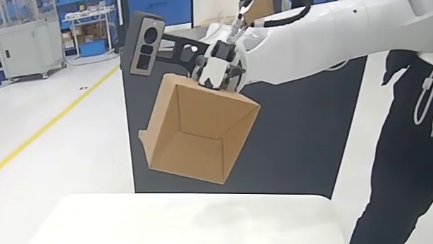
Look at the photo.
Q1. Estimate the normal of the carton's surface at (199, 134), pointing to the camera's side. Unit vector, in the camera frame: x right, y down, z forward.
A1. [0.31, 0.28, -0.91]

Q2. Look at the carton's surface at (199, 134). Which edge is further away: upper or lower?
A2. lower

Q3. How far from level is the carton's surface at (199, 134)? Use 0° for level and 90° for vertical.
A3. 89 deg

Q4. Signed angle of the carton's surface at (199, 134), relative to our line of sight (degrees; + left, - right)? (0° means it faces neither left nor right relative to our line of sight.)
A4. -17

